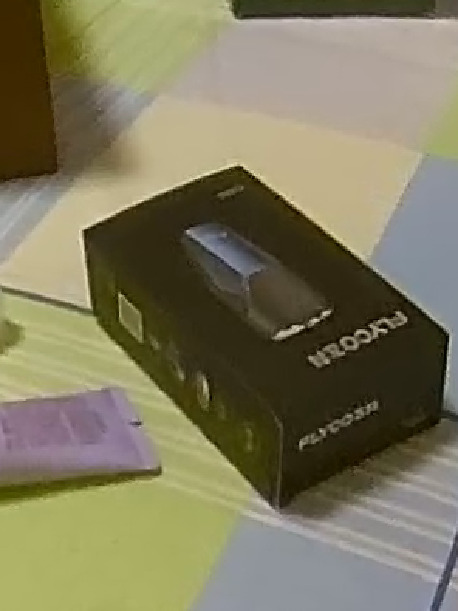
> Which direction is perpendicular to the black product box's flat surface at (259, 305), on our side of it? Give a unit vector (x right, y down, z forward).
(0.01, -0.74, -0.67)
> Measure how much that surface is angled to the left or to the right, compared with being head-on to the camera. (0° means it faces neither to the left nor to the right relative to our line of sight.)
3° to the right
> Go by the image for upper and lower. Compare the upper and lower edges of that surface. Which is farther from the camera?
the upper edge
